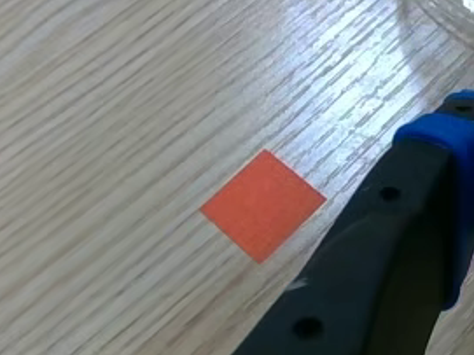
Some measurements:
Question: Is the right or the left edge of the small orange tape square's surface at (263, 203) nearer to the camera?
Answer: Right.

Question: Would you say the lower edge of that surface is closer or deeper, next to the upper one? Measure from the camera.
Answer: Closer.

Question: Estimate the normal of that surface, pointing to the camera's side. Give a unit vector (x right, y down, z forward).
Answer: x=-0.27, y=-0.38, z=-0.88

